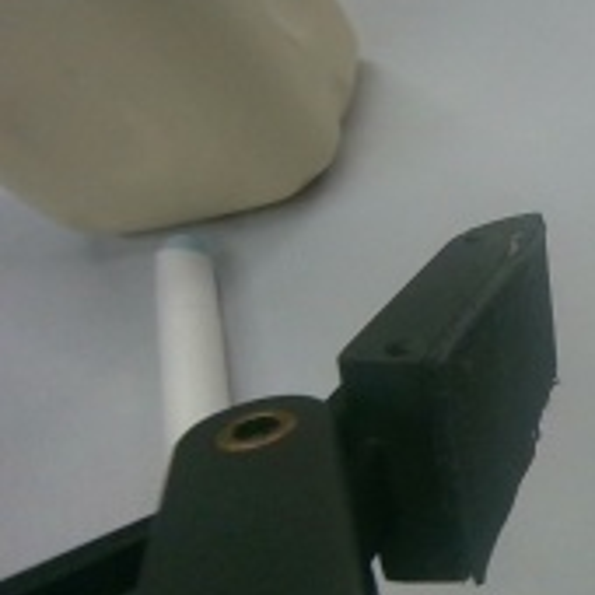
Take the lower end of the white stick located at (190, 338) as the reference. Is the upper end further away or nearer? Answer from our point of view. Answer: Further away.
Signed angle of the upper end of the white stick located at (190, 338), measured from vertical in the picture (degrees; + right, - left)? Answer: -4
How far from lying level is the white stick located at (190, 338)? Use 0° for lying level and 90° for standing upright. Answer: 0 degrees.
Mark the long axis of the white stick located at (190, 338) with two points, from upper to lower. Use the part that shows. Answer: (183, 236) and (198, 442)
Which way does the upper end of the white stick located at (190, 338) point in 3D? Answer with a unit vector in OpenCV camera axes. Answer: [-0.12, -0.72, 0.68]
